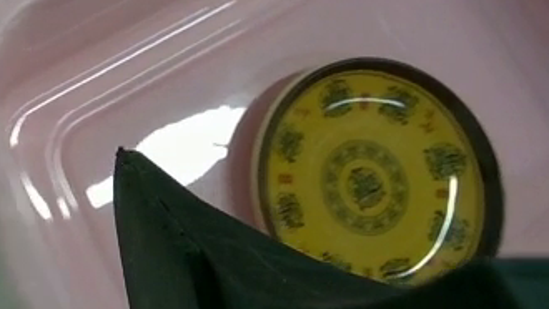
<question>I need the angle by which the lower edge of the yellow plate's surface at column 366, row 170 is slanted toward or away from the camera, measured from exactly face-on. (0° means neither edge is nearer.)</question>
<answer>7° toward</answer>
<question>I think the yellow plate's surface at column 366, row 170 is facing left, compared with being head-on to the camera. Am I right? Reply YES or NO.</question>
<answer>NO</answer>
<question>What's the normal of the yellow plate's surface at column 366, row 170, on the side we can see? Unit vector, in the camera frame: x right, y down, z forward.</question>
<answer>[0.44, -0.12, -0.89]</answer>
